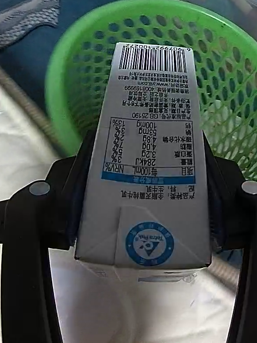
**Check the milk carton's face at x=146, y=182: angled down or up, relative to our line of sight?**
Up.

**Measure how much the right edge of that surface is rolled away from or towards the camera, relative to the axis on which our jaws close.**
Towards the camera by 1 deg.

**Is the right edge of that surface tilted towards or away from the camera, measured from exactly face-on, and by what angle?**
0 deg.

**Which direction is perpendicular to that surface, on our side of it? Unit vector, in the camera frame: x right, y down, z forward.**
(-0.05, -0.48, -0.88)

